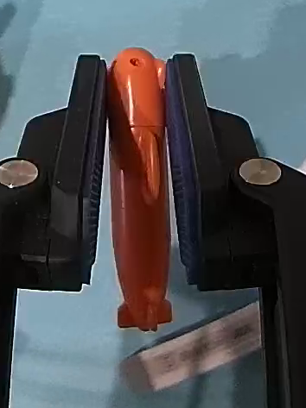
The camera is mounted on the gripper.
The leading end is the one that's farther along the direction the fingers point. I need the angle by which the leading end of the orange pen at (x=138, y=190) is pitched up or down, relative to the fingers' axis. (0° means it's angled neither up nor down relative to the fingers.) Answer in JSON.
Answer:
{"direction": "up", "degrees": 61}
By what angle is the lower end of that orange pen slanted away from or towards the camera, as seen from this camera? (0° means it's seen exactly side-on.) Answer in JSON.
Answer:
{"direction": "away", "degrees": 14}
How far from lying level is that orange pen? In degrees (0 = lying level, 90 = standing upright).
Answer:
26°
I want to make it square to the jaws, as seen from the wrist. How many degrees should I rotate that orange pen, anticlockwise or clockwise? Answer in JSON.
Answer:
{"turn": "clockwise", "degrees": 3}
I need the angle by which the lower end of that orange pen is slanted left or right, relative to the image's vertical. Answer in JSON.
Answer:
{"direction": "right", "degrees": 2}
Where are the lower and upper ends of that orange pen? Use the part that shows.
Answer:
(x=144, y=331) and (x=132, y=48)
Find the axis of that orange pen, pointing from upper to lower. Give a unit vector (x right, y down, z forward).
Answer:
[0.04, 0.97, 0.26]
